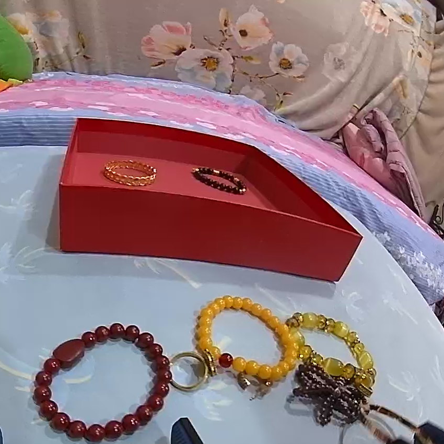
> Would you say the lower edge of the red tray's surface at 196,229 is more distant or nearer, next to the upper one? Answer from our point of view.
more distant
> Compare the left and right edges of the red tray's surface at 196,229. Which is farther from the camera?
right
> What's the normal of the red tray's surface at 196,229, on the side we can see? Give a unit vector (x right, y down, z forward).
[0.29, 0.52, -0.80]
